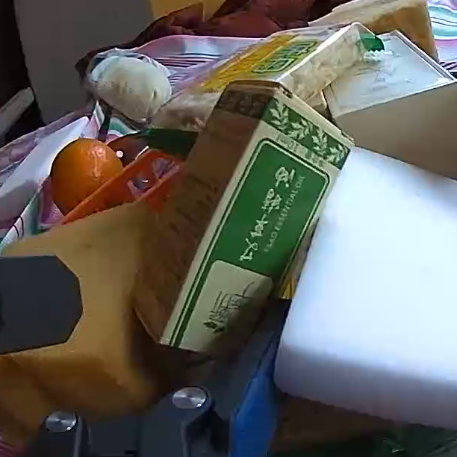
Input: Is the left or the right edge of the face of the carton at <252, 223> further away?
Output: right
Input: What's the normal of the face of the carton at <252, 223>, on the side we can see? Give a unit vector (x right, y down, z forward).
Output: [0.39, 0.22, -0.90]
